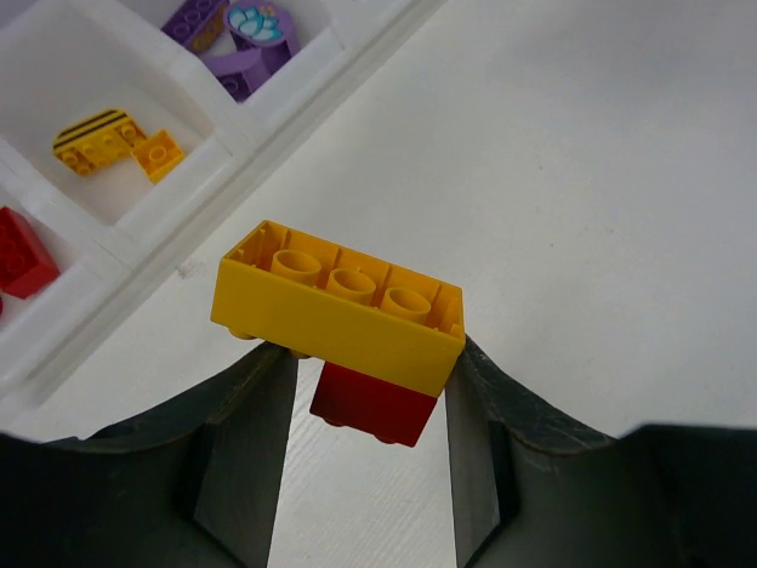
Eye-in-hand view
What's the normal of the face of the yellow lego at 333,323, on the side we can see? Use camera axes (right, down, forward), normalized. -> [-0.12, 0.40, -0.91]
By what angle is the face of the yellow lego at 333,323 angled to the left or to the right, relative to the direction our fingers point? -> 7° to the left
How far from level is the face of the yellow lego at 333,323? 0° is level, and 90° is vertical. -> 42°
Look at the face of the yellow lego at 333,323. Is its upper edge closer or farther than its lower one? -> closer
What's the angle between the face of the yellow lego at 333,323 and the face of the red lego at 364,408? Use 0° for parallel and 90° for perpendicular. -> 2°
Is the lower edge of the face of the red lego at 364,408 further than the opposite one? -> yep
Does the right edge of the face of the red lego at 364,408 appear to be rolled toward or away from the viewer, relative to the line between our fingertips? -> toward the viewer
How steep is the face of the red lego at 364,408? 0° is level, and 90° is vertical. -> 42°
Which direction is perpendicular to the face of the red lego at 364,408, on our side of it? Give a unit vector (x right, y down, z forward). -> [-0.16, 0.38, -0.91]
